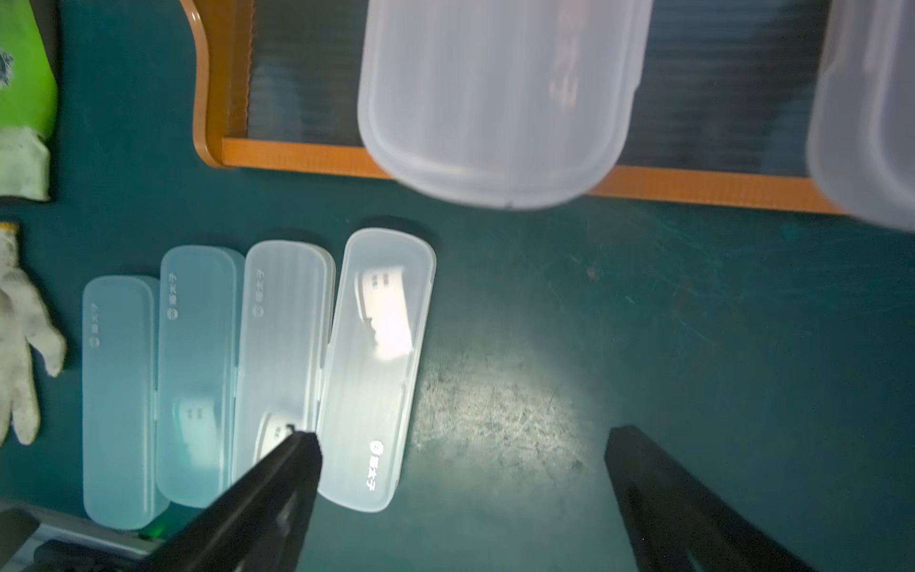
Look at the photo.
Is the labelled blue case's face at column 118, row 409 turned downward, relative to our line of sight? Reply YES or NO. YES
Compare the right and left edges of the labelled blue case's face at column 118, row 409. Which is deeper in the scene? The left edge
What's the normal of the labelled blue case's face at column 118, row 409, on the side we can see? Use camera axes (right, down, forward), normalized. x=-0.09, y=0.08, z=-0.99
